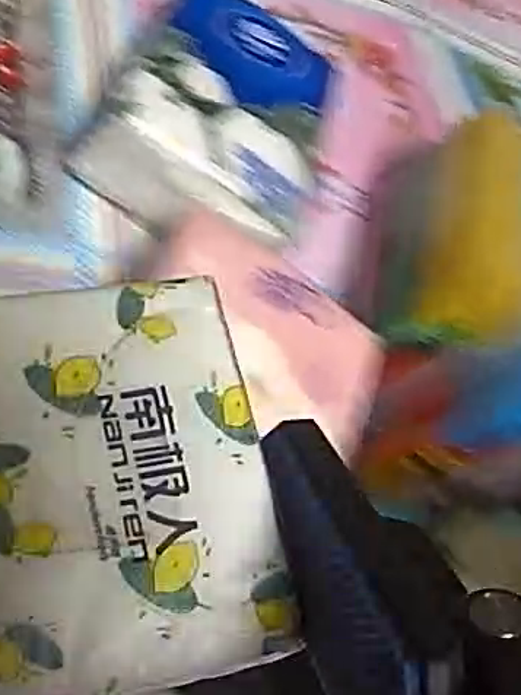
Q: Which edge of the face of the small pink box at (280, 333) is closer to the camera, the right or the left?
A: the left edge
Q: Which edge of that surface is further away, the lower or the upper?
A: the upper edge
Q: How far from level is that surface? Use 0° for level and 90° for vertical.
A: 1 deg
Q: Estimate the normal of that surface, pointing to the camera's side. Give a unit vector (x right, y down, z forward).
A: x=0.57, y=-0.42, z=-0.71
